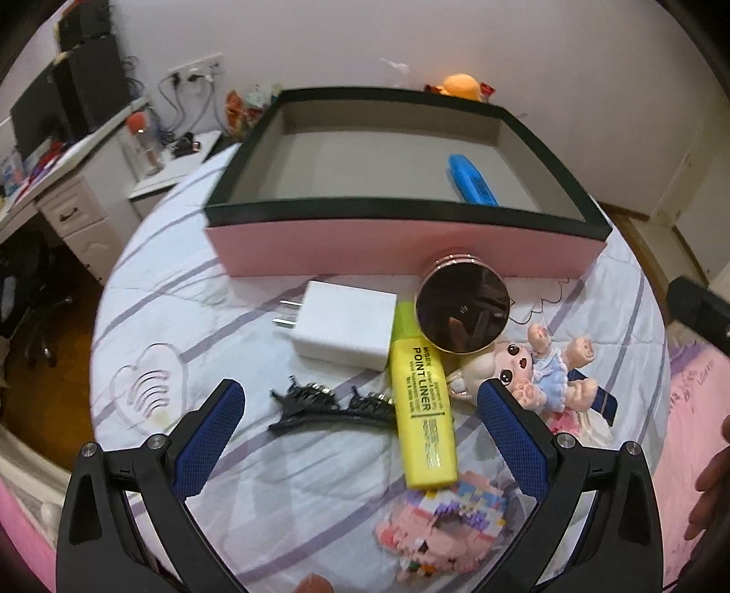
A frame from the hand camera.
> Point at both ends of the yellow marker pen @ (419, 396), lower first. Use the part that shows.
(435, 488) and (399, 303)
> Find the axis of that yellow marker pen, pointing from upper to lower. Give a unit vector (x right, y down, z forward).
(0.08, 0.69, -0.72)
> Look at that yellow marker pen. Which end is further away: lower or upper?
The upper end.
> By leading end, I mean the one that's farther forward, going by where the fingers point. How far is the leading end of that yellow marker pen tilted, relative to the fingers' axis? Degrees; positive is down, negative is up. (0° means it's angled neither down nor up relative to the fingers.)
-29
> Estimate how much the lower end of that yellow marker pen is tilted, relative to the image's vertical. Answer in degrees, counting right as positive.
11
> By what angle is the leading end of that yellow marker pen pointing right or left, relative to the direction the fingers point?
Left by 4°.
